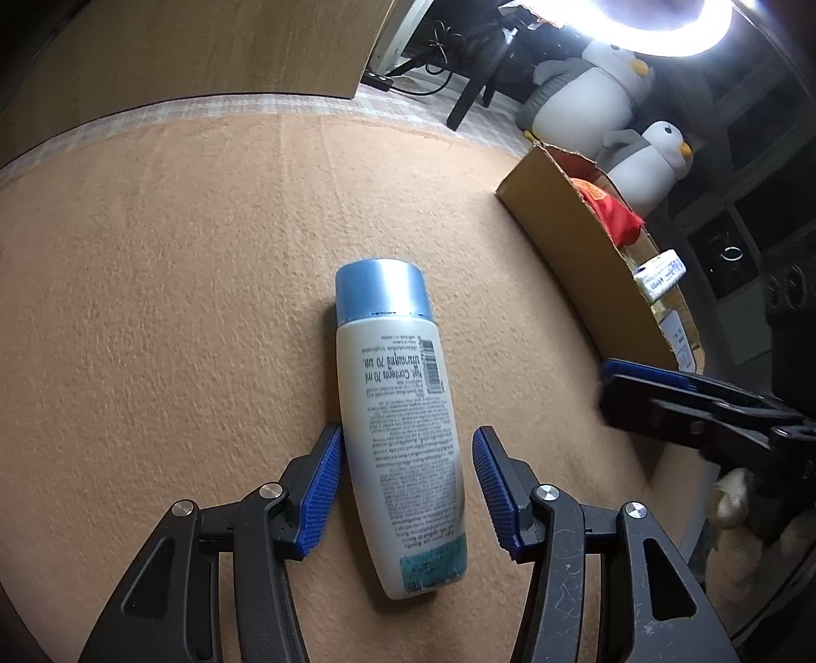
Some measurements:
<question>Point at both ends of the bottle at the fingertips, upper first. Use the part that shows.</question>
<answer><377, 257> and <423, 597></answer>
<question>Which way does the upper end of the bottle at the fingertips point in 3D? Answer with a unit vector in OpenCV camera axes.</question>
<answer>(-0.13, -0.94, 0.30)</answer>
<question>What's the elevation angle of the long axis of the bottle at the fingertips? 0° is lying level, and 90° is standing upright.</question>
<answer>5°</answer>
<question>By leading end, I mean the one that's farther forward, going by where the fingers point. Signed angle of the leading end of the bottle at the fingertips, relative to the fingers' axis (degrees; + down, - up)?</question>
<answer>-60</answer>
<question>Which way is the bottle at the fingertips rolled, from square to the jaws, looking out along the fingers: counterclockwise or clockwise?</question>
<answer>counterclockwise</answer>
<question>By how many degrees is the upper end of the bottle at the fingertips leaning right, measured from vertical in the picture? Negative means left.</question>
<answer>-8</answer>
